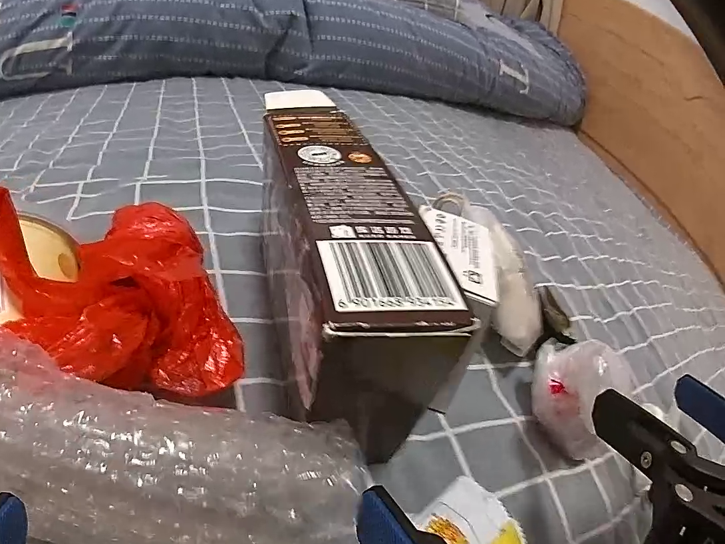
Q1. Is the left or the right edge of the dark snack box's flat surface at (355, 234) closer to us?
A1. The left edge.

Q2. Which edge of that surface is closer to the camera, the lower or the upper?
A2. The lower edge.

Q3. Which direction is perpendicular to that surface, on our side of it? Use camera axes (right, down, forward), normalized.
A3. (0.15, -0.75, -0.65)

